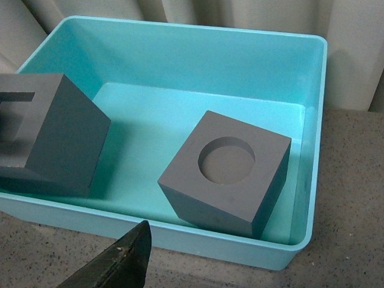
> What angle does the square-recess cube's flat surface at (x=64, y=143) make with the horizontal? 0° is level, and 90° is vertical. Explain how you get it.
Normal (right, down, forward): x=0.91, y=-0.03, z=-0.40
Up: x=-0.18, y=-0.59, z=-0.79
Result: 80 degrees
